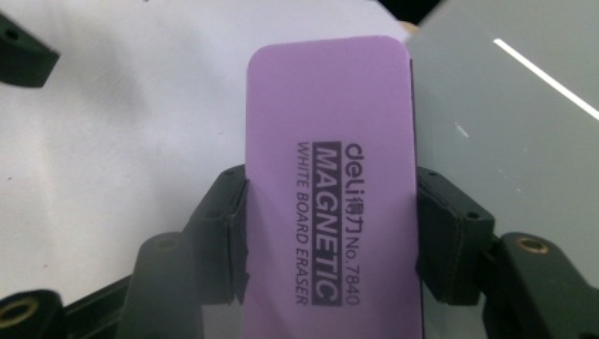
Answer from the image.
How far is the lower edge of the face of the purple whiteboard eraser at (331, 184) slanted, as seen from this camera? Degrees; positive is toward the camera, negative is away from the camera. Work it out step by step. Normal (right, down, forward): [-0.15, -0.14, -0.98]
Result: 5
